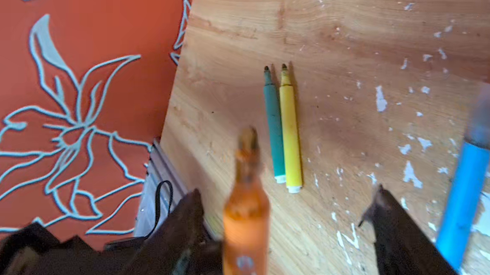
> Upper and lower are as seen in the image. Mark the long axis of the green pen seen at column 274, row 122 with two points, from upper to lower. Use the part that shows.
column 268, row 66 and column 281, row 183
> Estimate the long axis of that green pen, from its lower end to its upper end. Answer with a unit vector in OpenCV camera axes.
(-0.08, -0.97, 0.22)
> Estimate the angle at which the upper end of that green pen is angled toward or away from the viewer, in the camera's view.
Away by 15°.
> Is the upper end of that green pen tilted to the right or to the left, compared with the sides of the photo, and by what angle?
Left by 6°.
